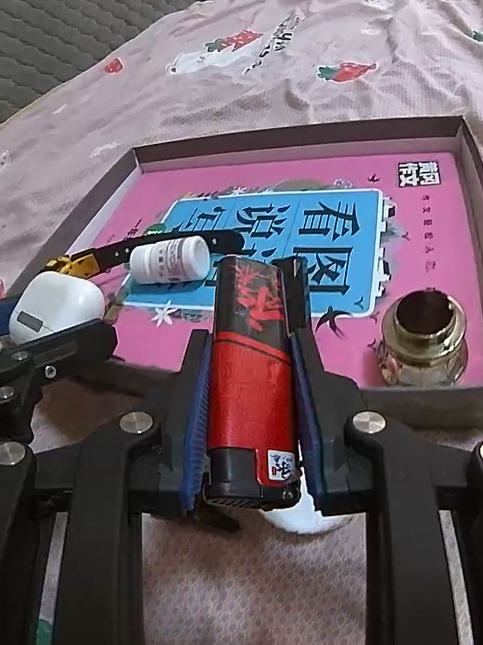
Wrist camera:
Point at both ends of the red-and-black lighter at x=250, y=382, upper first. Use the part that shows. x=249, y=255 and x=252, y=508
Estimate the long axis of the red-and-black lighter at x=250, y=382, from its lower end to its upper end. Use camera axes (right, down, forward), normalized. [0.00, -0.83, 0.56]
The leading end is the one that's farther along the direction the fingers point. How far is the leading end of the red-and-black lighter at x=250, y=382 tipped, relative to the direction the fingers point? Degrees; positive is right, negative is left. -1
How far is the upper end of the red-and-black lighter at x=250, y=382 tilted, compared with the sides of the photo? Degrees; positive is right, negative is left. -1
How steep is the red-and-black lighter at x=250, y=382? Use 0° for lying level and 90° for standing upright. 2 deg.
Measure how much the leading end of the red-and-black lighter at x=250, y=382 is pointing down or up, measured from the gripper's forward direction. 29 deg up.
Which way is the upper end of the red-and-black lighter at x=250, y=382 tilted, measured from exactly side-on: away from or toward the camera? Away.
